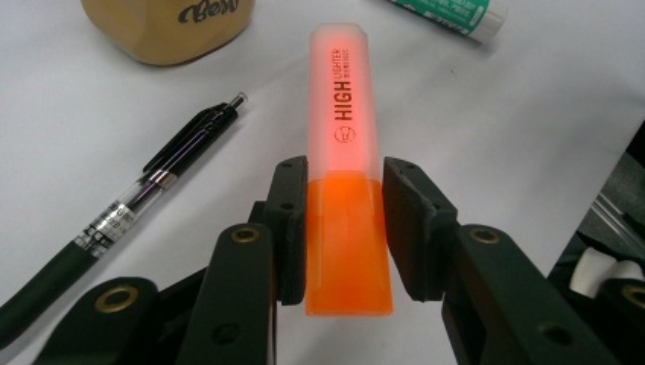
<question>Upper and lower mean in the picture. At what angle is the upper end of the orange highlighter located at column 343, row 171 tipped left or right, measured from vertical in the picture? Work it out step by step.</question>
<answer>Ends: upper column 336, row 24; lower column 350, row 315
Result: left by 3°</answer>
